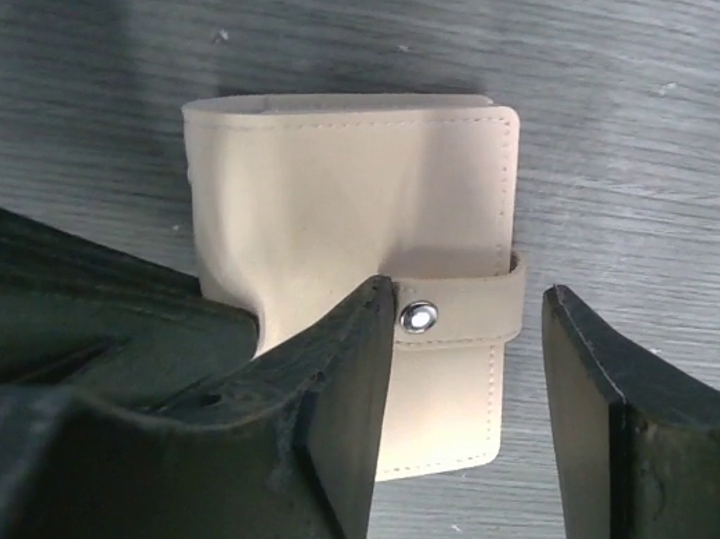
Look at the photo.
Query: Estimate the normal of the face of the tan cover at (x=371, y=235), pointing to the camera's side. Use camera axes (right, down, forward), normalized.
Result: [0.05, 0.39, -0.92]
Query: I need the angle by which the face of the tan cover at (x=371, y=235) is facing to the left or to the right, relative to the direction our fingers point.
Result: To the right by 16°
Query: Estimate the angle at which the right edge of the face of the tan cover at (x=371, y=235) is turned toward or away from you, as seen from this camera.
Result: Away from me by 4°
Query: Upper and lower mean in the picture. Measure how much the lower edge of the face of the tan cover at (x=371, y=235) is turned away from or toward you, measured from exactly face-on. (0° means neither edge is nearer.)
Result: Away from me by 20°
